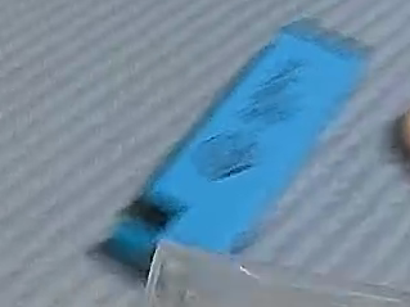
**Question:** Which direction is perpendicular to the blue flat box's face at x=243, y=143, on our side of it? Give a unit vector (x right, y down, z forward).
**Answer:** x=0.08, y=-0.60, z=-0.79

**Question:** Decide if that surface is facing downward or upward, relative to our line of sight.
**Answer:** upward

